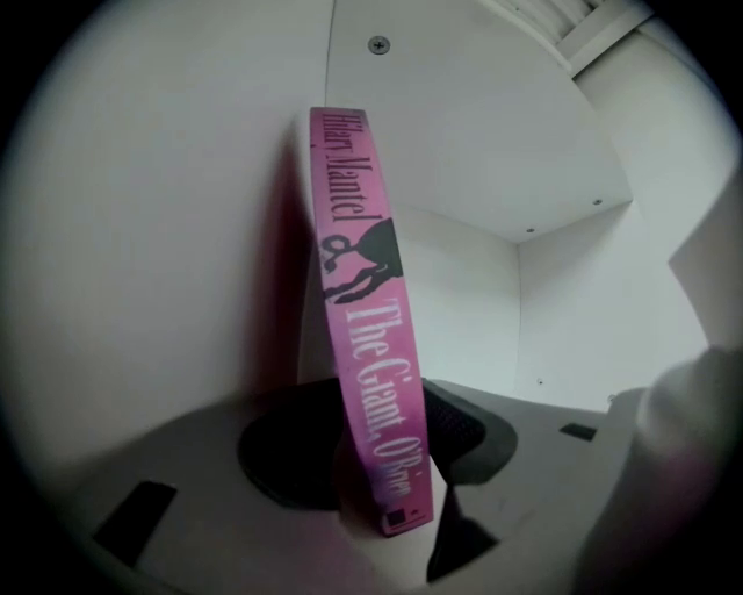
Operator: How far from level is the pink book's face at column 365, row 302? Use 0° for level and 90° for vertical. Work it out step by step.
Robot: Normal (right, down, forward): (0.25, -0.10, -0.96)
Up: (-0.10, 0.99, -0.12)
Result: 89 degrees
